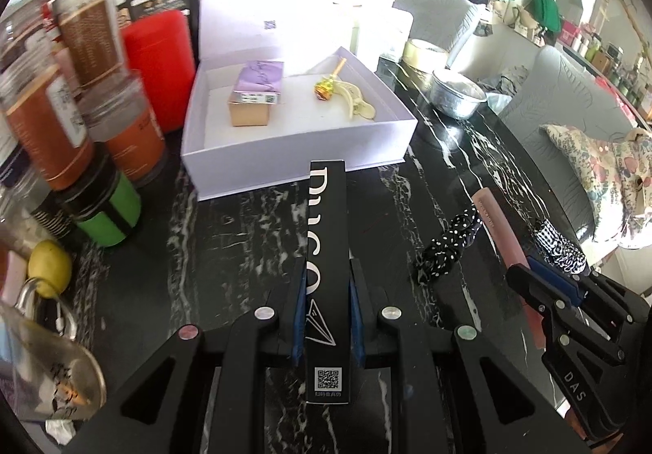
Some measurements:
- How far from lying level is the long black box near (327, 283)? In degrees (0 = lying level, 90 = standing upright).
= 7°
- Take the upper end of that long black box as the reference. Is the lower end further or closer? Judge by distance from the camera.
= closer
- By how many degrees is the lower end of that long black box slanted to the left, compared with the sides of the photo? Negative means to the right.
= 0
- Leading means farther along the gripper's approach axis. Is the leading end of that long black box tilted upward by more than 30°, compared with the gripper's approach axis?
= yes
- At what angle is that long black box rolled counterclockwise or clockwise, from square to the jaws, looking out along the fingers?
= 0°
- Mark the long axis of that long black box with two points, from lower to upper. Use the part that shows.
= (326, 403) and (327, 160)
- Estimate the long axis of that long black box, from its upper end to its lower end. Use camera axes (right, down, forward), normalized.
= [0.00, 0.92, -0.38]
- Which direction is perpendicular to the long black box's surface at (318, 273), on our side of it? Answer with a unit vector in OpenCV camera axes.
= [0.01, -0.38, -0.92]
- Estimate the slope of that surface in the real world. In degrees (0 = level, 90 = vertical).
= 9°
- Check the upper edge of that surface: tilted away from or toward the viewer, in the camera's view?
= away from the viewer
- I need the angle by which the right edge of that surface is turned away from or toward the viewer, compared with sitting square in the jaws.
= toward the viewer by 1°
